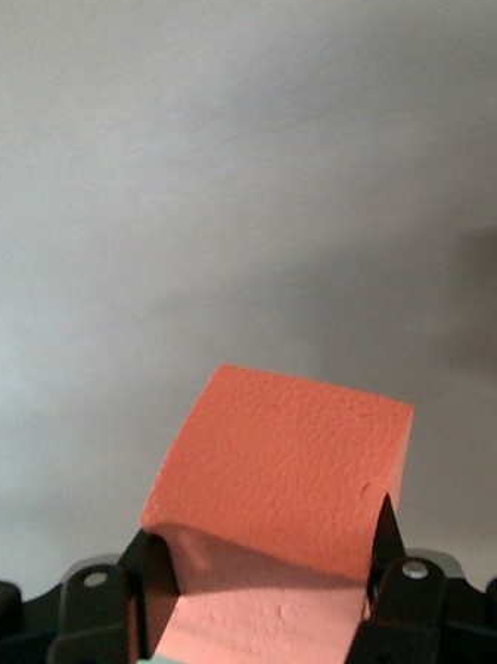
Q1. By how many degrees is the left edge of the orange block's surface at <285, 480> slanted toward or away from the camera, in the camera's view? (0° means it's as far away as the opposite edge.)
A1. 2° away.

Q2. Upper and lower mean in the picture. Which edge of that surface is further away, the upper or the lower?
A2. Upper.

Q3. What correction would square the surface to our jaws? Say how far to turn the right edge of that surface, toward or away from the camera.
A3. Turn it 1° toward the camera.

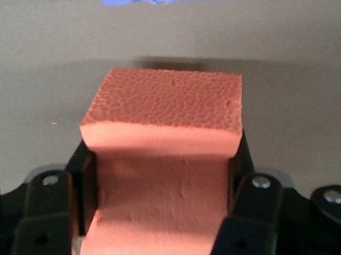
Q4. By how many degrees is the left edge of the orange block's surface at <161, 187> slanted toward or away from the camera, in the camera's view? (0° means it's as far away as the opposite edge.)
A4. 8° away.

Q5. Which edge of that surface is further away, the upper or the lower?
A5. Lower.

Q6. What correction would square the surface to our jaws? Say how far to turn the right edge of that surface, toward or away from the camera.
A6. Turn it 3° away from the camera.

